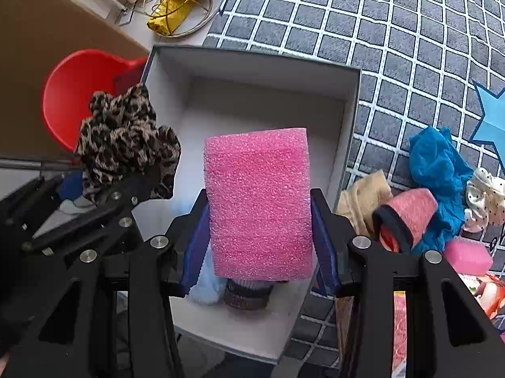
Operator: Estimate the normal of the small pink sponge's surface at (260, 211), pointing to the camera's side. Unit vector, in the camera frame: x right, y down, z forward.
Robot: (-0.20, 0.17, -0.96)
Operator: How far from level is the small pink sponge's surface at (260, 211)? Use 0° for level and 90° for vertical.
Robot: 5°
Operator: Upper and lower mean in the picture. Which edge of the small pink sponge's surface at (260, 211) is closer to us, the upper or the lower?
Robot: the upper edge
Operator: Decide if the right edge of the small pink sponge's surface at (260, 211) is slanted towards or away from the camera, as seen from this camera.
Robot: towards the camera
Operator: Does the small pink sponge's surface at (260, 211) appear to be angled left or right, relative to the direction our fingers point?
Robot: left
